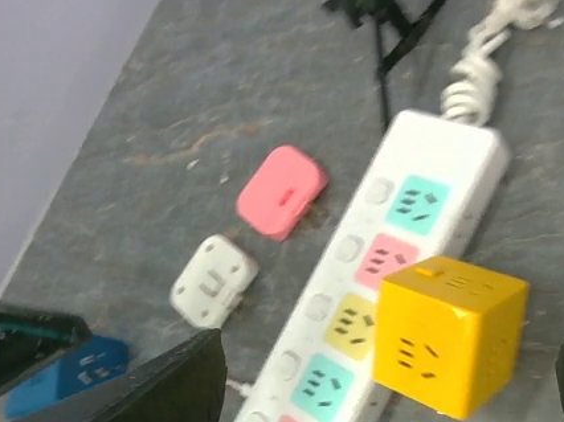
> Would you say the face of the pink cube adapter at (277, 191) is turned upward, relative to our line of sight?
Yes.
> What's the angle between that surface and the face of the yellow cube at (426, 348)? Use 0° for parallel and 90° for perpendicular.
30°.
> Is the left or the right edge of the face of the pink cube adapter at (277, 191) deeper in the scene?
Left.
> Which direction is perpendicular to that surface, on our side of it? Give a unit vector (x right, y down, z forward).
x=-0.57, y=-0.36, z=-0.74
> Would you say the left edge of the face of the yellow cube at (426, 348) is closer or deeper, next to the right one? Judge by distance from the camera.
Deeper.
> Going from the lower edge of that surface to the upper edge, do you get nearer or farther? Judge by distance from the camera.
Nearer.
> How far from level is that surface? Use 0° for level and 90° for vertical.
31°.
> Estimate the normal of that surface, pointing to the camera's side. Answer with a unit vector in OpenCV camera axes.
x=-0.73, y=0.13, z=-0.67
